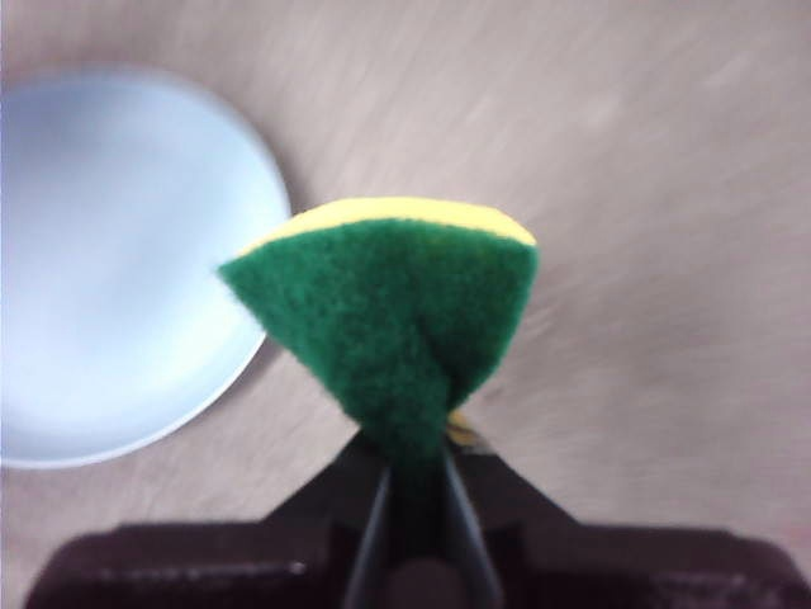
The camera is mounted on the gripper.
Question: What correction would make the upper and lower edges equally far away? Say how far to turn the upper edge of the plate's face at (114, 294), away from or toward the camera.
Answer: Turn it toward the camera by 20 degrees.

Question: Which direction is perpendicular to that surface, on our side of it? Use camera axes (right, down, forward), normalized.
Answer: (0.05, -0.30, -0.95)

